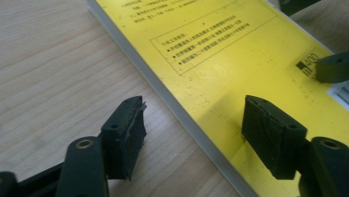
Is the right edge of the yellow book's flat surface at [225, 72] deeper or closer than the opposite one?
deeper
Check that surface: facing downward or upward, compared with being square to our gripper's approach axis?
up
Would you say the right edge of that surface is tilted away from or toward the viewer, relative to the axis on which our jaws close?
away
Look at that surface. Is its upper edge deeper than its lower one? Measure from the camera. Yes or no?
yes
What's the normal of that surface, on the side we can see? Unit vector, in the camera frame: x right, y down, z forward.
[0.18, -0.42, -0.89]
